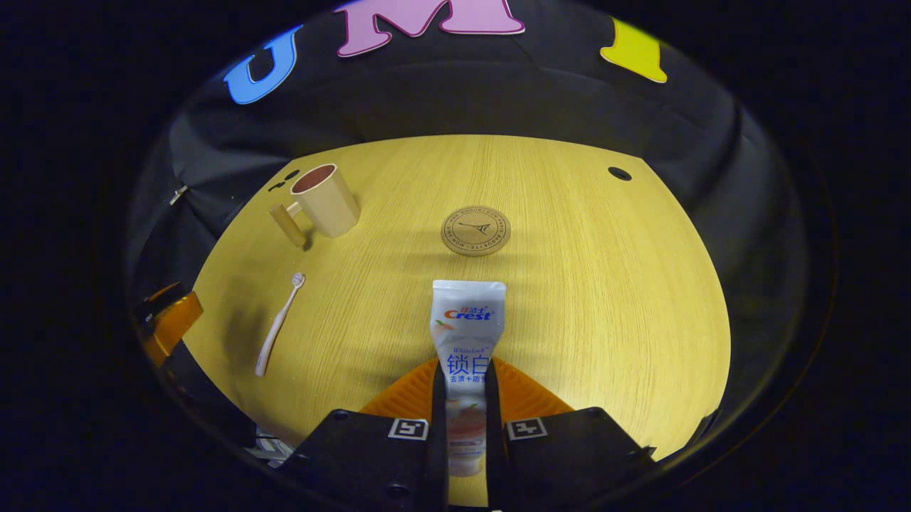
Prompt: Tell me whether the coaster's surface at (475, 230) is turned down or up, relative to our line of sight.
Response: Up.

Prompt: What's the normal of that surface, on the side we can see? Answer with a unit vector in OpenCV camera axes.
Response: (-0.12, -0.56, -0.82)

